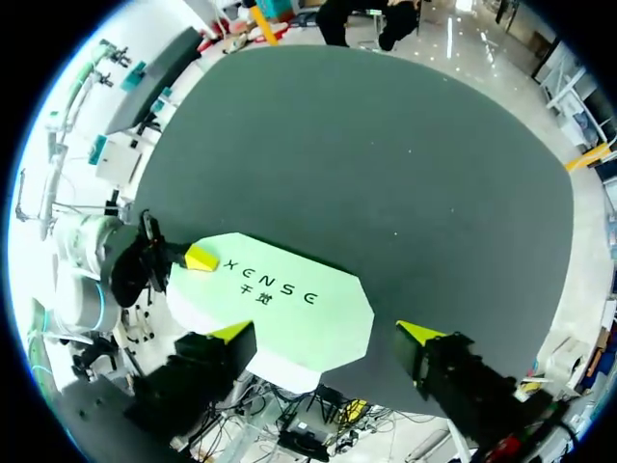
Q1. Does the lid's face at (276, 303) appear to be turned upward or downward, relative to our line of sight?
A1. up

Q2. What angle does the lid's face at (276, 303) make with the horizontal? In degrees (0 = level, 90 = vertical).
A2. 60 deg

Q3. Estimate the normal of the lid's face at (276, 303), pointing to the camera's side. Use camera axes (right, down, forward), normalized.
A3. x=0.15, y=-0.88, z=-0.45

